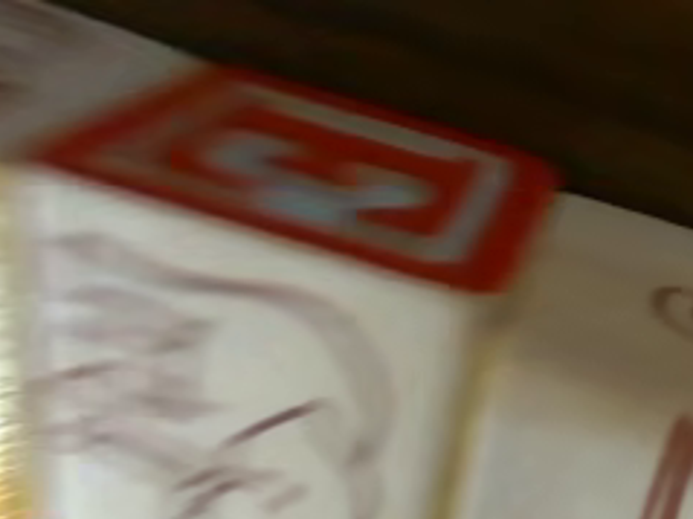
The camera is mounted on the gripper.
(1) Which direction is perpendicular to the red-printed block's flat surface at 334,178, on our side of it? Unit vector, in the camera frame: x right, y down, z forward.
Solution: (0.13, -0.91, -0.40)
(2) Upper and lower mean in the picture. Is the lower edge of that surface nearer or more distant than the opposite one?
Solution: nearer
